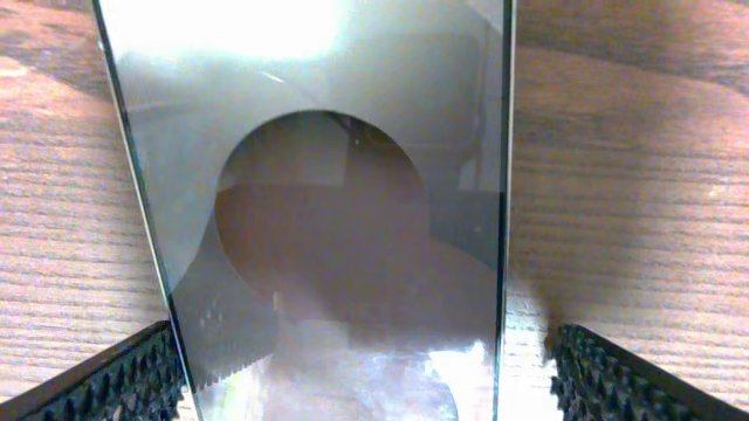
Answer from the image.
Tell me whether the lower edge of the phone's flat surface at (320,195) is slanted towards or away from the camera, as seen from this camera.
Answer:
away from the camera
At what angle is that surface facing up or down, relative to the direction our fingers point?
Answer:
up by 8°
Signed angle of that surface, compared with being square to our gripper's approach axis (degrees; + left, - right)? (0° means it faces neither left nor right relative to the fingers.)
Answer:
0
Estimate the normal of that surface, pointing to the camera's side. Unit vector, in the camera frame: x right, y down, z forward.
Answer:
(-0.02, 0.30, -0.95)
